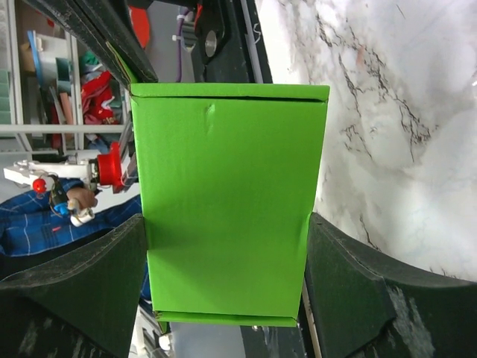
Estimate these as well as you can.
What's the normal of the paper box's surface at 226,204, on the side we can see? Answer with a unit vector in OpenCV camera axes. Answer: x=0.00, y=0.36, z=-0.93
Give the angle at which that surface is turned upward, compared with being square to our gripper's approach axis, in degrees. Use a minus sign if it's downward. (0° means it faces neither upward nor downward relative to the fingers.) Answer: 28
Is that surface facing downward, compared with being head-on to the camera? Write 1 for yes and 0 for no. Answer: 1
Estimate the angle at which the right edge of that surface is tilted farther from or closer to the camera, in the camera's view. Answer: Closer by 3°
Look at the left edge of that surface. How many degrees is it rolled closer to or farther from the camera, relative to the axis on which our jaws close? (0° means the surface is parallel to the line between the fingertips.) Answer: 0°
